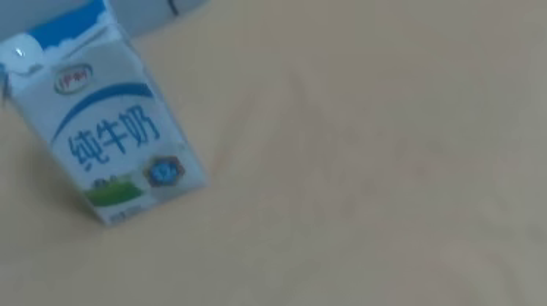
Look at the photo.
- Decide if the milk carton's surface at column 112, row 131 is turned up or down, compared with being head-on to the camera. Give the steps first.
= Normal (right, down, forward): [0.26, 0.57, -0.78]
Result: down
